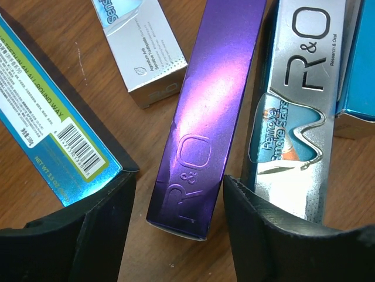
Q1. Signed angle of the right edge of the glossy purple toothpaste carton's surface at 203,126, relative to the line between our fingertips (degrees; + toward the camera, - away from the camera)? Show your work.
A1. Normal (right, down, forward): [-0.05, -0.12, -0.99]
Line between the fingertips: [1.00, 0.00, 0.00]
Result: 3

